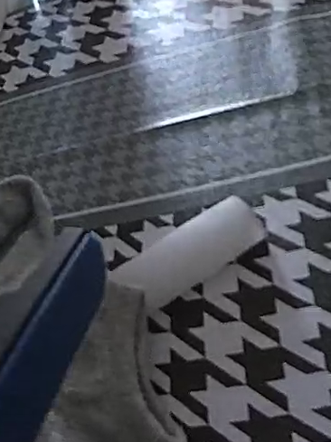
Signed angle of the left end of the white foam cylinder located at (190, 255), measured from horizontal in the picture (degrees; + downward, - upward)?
33

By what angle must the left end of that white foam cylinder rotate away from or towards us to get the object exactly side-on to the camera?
turn it towards us by 5°

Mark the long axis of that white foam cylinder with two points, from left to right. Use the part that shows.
(125, 297) and (255, 212)

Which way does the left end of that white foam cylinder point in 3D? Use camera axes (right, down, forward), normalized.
(-0.83, 0.54, 0.09)

